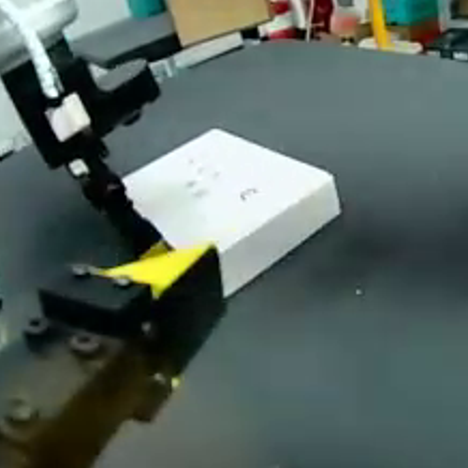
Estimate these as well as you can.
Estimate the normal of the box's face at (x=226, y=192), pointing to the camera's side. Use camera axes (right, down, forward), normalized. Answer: (-0.31, -0.75, -0.58)
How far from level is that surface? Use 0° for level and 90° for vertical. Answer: 1 deg
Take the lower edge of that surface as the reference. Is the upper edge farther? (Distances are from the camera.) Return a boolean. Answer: true
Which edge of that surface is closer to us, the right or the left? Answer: right
